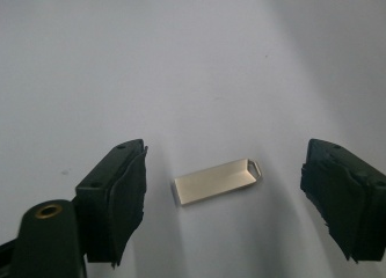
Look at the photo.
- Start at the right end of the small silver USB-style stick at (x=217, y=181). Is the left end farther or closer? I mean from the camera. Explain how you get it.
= Ends: left (x=174, y=194); right (x=259, y=168)
Axis, right to left (right, down, forward): (-0.95, 0.26, -0.15)
Result: Closer.
